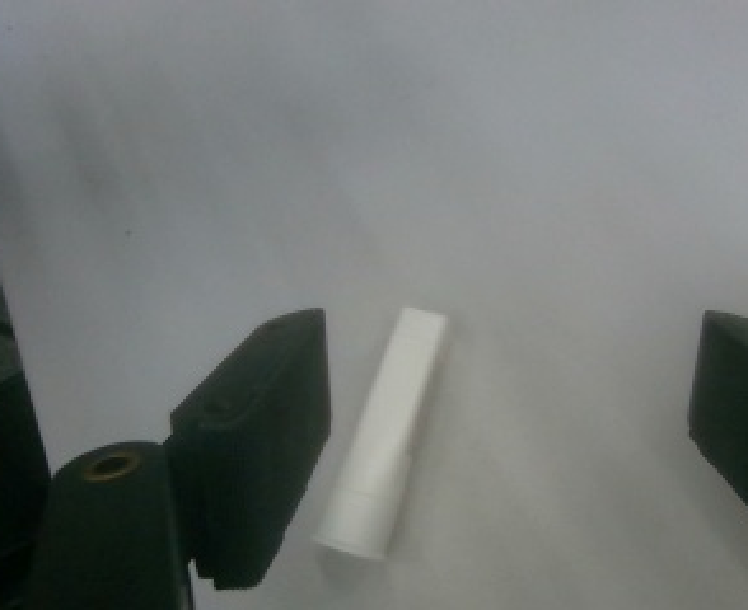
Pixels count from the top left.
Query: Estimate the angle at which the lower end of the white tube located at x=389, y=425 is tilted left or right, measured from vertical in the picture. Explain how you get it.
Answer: Ends: lower x=349, y=553; upper x=425, y=310
Result: left by 17 degrees
